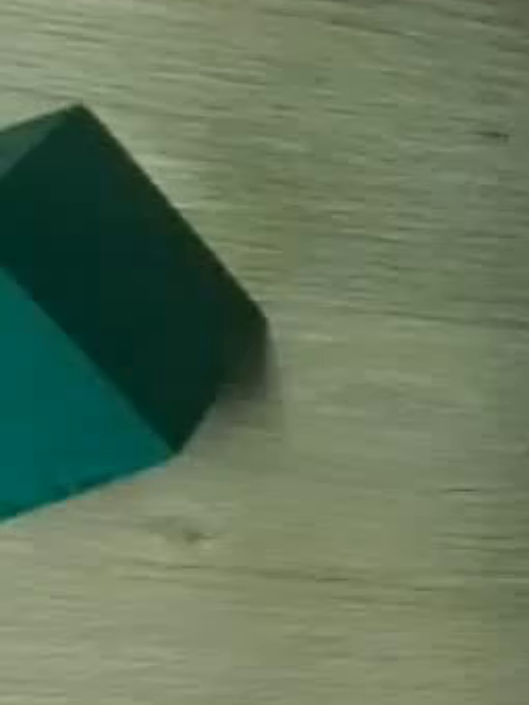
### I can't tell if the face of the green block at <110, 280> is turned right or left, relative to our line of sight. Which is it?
right

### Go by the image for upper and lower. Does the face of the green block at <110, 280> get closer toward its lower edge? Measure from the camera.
yes

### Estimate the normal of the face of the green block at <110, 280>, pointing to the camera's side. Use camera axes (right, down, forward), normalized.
x=0.79, y=-0.37, z=-0.49

